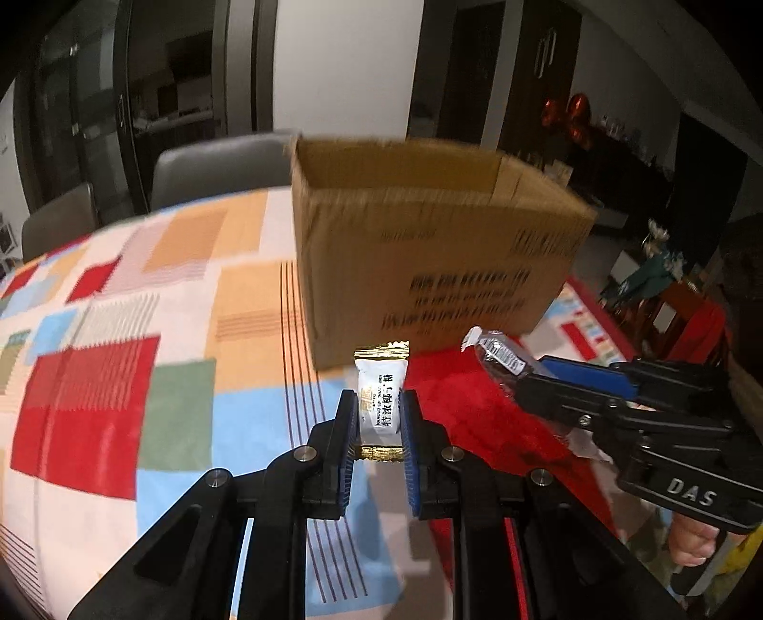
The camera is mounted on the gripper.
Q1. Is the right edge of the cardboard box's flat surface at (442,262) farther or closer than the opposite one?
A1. Farther.

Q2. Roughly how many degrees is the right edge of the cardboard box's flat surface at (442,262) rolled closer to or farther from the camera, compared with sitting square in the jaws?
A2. Farther by 14°.

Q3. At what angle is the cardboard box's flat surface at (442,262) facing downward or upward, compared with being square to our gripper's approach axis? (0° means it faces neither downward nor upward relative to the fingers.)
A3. Down by 34°.

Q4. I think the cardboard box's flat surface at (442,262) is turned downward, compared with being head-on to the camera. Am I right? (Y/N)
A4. Y

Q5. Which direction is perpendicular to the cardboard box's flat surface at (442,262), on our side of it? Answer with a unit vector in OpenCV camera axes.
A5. [0.26, 0.71, -0.66]

